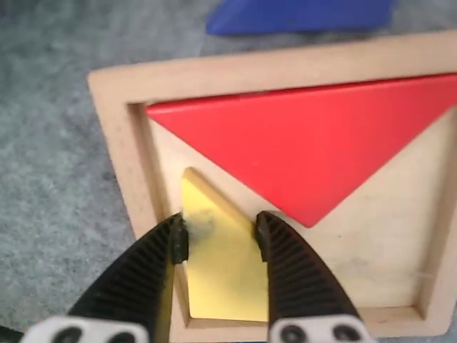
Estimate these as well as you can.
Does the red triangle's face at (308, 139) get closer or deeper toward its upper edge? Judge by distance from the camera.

Closer.

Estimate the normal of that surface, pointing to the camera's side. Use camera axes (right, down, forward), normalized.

(-0.03, 0.49, -0.87)

